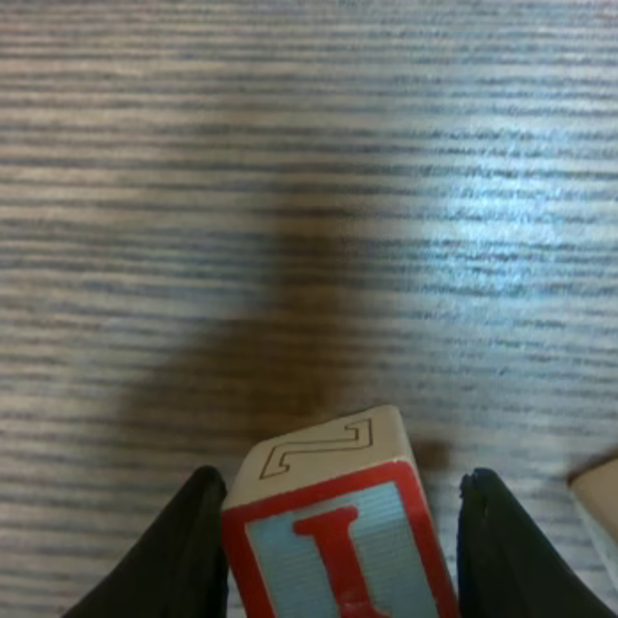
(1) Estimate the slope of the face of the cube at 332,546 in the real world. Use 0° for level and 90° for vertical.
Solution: 5°
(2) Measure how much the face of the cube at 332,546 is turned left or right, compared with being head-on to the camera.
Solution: 1° left
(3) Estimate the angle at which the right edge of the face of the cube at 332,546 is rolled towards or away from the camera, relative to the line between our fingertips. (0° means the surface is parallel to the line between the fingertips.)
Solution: 0°
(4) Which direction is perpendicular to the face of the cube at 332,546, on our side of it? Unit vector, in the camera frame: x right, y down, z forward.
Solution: [-0.05, 0.00, -1.00]
